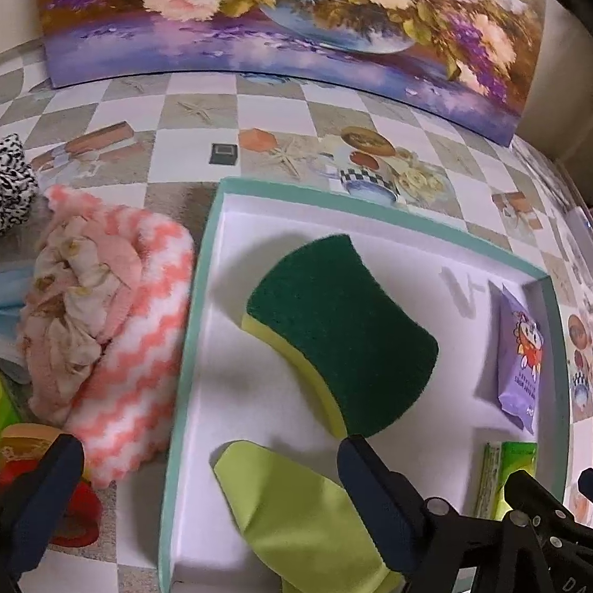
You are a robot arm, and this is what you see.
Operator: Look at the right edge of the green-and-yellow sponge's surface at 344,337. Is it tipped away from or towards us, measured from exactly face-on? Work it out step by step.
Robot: Normal (right, down, forward): (0.23, -0.39, -0.89)
Result: Away.
